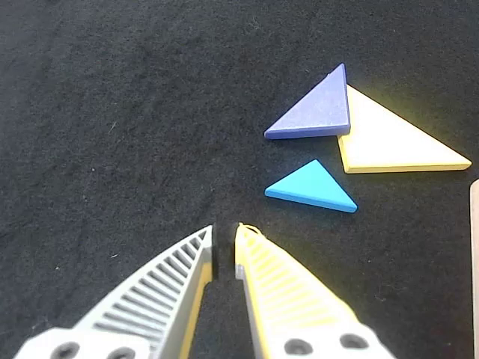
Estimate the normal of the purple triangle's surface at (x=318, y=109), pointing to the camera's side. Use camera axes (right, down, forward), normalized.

x=-0.18, y=-0.38, z=-0.91

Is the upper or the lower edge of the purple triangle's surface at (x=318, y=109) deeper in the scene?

The upper edge

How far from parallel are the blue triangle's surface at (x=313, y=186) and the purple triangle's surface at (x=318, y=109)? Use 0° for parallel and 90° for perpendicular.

10°

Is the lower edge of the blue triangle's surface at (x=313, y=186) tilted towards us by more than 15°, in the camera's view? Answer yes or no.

Yes

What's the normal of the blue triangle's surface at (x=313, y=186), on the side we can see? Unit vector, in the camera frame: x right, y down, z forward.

x=0.00, y=-0.40, z=-0.92

